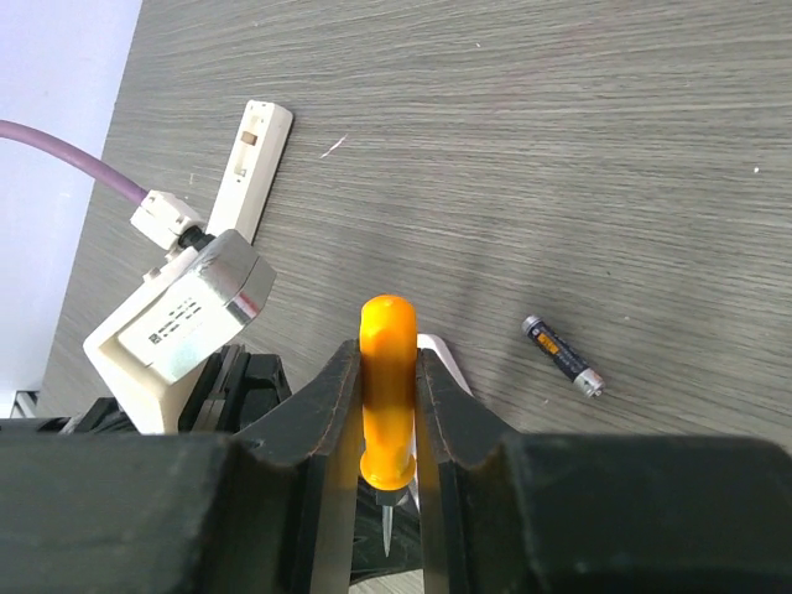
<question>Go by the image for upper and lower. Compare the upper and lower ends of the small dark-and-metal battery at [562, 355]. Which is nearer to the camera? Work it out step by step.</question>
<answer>Ends: upper [526, 318]; lower [600, 394]
Axis, lower to upper (right, down, forward): x=-0.51, y=-0.64, z=0.57
Result: the lower end</answer>
